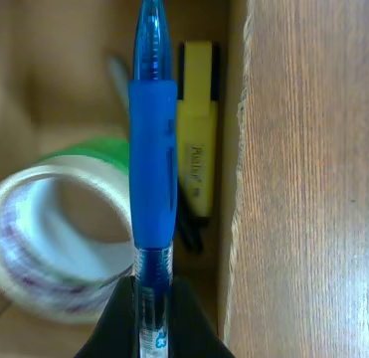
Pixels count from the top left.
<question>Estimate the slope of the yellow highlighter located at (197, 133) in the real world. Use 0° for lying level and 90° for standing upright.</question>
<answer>0°</answer>
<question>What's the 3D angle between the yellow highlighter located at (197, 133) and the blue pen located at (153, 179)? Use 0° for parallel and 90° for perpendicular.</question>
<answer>3°</answer>
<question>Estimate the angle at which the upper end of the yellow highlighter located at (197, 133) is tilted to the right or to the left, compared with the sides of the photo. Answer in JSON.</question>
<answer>{"direction": "none", "degrees": 0}</answer>
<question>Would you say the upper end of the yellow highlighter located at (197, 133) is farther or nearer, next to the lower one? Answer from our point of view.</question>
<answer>nearer</answer>
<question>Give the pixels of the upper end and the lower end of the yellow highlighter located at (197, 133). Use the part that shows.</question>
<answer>(198, 41) and (197, 218)</answer>
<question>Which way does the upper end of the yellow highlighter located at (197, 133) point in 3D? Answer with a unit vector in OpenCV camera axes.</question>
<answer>[-0.01, -0.96, -0.27]</answer>
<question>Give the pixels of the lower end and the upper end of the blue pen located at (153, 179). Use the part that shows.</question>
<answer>(150, 357) and (155, 0)</answer>
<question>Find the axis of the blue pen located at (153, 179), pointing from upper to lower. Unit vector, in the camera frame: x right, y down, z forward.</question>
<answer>[-0.04, 0.97, 0.25]</answer>
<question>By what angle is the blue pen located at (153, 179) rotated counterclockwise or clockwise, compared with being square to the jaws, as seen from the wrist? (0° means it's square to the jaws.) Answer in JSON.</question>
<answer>{"direction": "CW", "degrees": 1}</answer>
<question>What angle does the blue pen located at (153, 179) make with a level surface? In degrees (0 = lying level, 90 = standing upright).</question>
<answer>2°</answer>
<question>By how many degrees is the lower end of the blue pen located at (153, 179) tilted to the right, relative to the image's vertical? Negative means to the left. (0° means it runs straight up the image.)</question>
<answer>-1</answer>
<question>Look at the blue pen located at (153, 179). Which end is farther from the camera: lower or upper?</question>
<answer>lower</answer>
